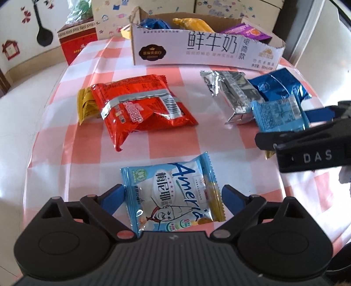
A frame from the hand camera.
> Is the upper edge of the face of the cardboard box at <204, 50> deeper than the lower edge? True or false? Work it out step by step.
Normal (right, down, forward): (0.12, 0.83, -0.55)
Result: false
